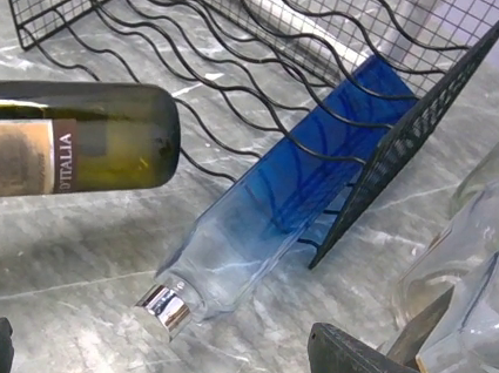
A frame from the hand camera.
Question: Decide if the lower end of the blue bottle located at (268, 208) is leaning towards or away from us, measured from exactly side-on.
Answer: towards us

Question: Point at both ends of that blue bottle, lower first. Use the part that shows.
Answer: (157, 328) and (394, 71)

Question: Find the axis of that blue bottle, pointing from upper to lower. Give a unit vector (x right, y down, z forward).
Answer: (-0.57, 0.58, -0.58)

